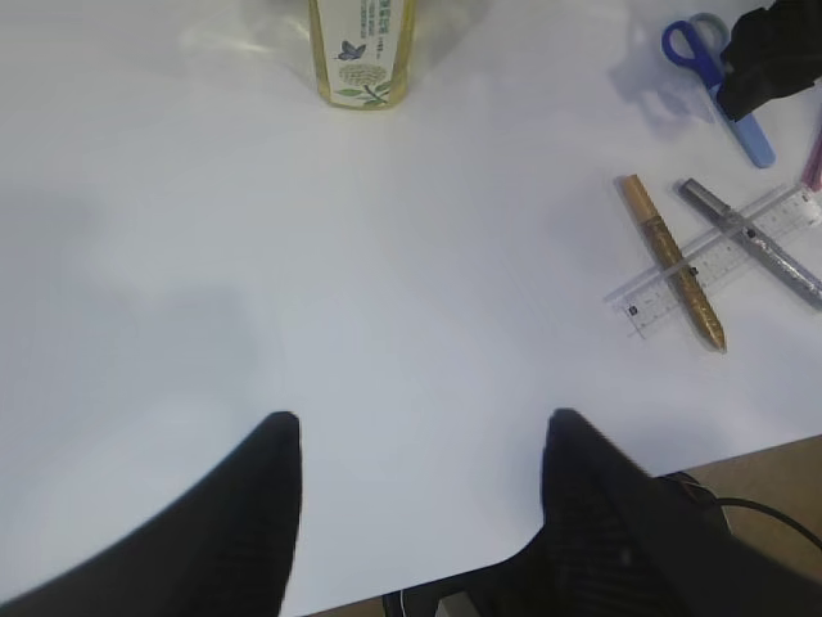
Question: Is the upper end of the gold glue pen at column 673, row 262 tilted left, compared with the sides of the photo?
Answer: Yes

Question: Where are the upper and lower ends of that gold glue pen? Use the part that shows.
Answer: column 626, row 178 and column 723, row 351

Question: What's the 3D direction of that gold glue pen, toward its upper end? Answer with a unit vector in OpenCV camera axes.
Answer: x=-0.43, y=-0.89, z=0.12

